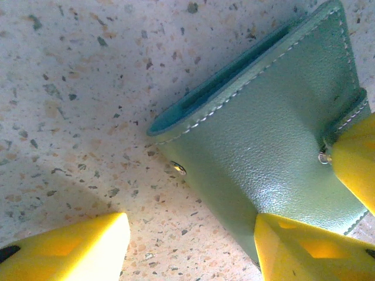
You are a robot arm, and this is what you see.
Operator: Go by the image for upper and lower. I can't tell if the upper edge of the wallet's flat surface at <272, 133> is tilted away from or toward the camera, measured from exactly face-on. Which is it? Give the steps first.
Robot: Normal (right, down, forward): x=0.33, y=0.29, z=-0.90
Result: Toward
